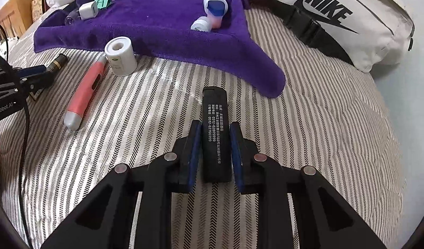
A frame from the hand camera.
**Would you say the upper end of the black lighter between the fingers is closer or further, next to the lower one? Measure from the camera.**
further

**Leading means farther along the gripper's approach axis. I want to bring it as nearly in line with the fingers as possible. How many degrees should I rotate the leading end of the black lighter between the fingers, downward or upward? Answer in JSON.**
{"turn": "down", "degrees": 37}

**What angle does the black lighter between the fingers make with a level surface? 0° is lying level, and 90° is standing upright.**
3°

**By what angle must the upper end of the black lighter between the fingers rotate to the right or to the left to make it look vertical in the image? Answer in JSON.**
{"turn": "right", "degrees": 2}

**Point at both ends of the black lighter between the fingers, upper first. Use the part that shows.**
214,86 and 217,182

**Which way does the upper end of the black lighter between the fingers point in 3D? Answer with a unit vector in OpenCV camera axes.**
(-0.01, -0.92, 0.40)

